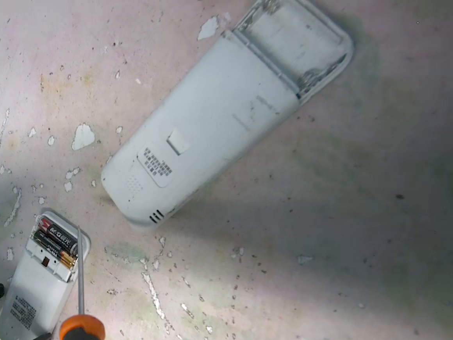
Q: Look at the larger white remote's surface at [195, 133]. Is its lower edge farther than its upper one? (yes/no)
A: No
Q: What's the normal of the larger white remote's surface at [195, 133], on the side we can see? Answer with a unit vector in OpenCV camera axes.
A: x=-0.07, y=-0.14, z=-0.99
